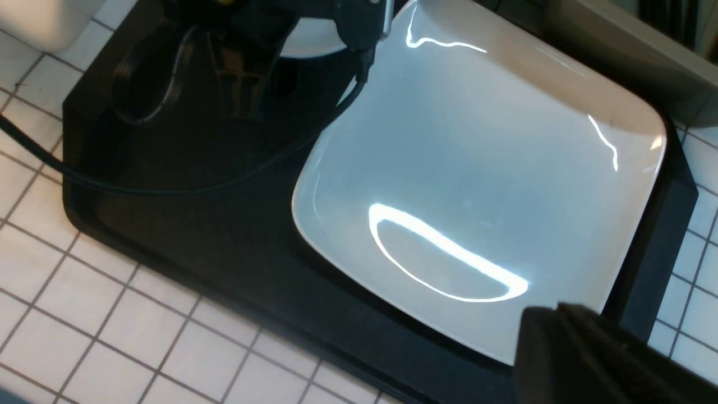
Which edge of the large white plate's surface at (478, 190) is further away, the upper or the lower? upper
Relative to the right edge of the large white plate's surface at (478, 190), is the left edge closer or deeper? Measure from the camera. closer
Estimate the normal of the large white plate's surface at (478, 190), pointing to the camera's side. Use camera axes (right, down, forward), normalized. (0.10, -0.22, -0.97)
